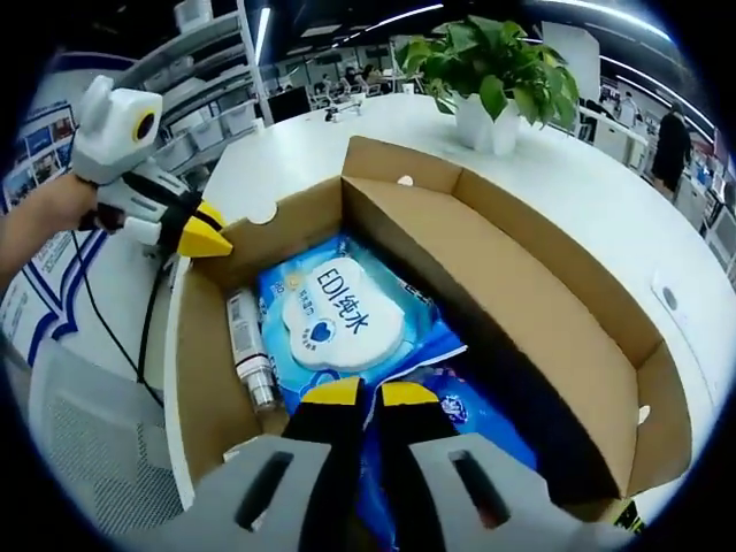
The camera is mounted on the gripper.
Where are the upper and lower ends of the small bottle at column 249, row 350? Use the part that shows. column 238, row 289 and column 266, row 409
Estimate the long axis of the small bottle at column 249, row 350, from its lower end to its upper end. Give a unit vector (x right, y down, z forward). (-0.46, -0.65, 0.60)
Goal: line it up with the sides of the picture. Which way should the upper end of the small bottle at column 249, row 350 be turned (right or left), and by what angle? turn it 13 degrees right
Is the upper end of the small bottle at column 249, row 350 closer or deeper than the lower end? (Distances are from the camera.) deeper
